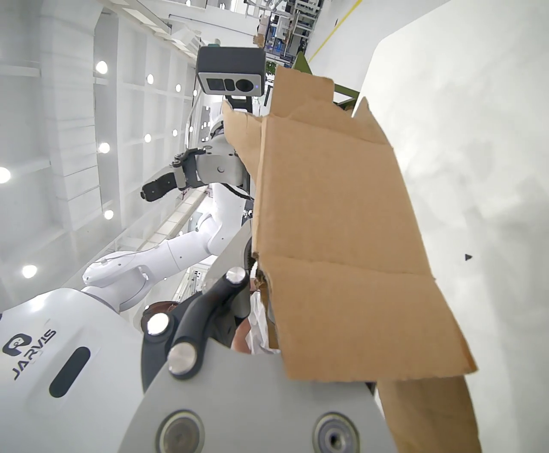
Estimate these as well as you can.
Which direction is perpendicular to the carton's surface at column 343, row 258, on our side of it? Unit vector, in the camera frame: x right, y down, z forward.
(0.09, -0.48, -0.87)
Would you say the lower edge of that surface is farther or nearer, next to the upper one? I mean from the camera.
nearer
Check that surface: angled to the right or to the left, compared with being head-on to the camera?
right
